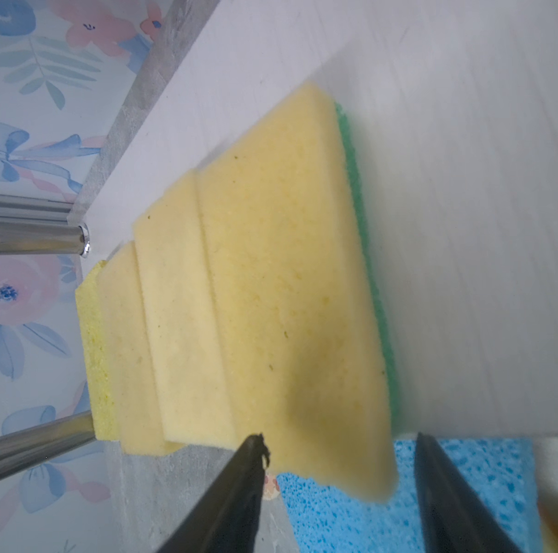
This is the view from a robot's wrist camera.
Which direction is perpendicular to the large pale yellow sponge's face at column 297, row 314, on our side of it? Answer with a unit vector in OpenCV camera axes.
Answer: [-0.75, 0.05, -0.66]
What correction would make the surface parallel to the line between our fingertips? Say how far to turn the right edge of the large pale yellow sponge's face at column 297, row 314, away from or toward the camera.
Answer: Turn it 38 deg away from the camera
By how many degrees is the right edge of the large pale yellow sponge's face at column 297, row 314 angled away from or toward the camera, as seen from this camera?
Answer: 46 deg toward the camera
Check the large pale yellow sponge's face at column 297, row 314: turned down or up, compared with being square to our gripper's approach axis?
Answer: Up
